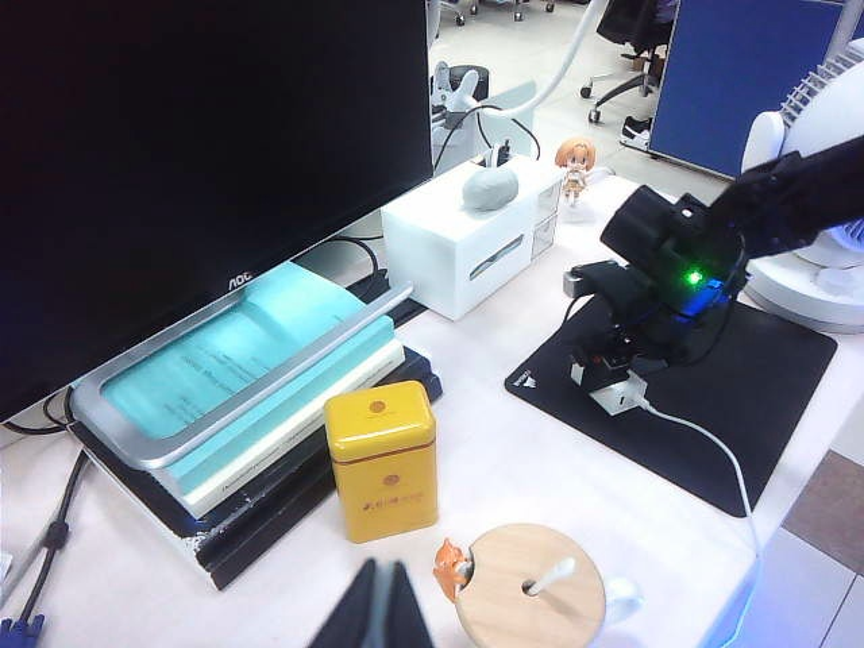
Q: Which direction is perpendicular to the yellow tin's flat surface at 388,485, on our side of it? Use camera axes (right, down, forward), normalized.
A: [0.23, 0.62, -0.75]
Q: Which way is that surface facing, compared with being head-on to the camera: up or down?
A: Down.
